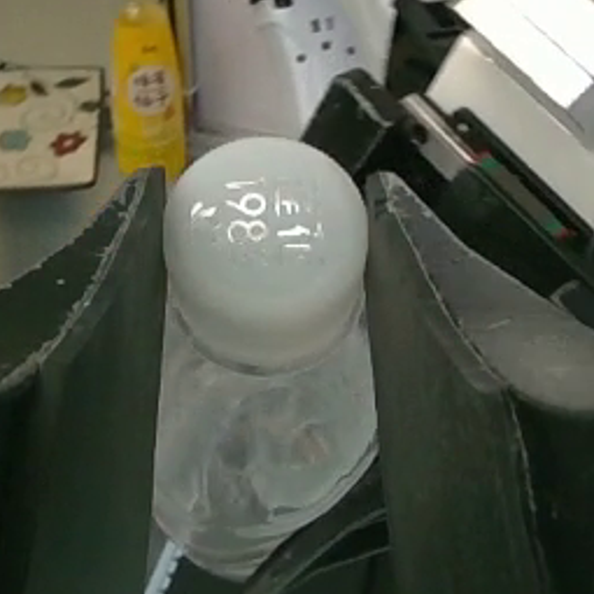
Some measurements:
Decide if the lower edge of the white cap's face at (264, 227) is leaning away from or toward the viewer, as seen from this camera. Toward
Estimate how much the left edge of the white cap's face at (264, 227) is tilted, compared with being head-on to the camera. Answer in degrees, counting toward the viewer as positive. 0
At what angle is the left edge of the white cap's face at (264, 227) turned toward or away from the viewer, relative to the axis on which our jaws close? Toward by 1 degree
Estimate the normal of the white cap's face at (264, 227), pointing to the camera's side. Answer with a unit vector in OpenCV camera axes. x=0.03, y=-0.25, z=-0.97
